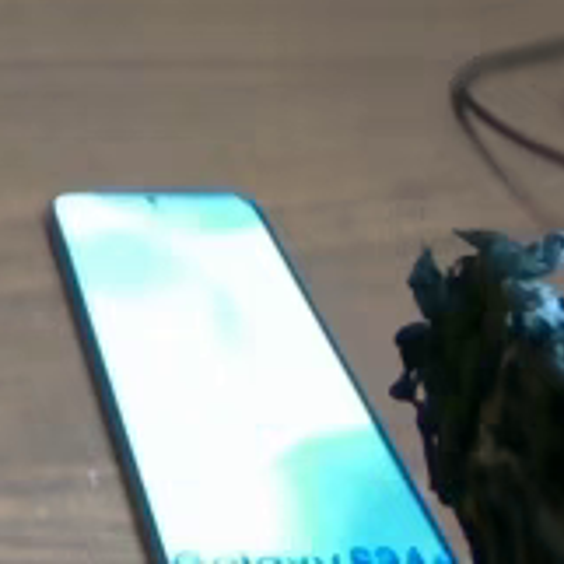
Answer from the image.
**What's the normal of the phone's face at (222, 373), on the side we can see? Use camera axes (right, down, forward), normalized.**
x=0.24, y=-0.74, z=-0.63

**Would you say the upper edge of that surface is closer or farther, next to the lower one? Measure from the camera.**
farther

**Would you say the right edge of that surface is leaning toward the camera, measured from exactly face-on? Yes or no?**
no

